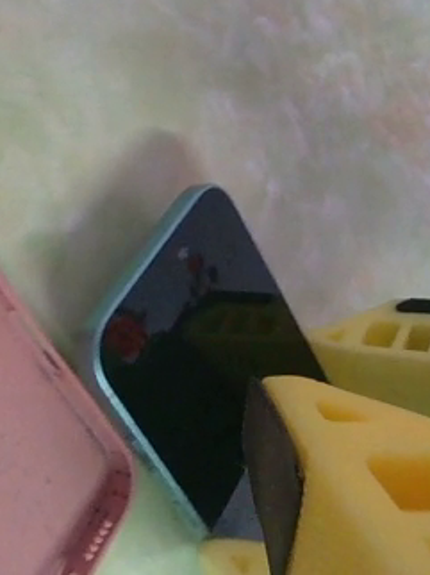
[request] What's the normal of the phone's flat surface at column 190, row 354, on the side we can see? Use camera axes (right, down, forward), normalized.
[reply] [0.76, 0.01, -0.64]
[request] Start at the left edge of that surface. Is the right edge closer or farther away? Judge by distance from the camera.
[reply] Farther away
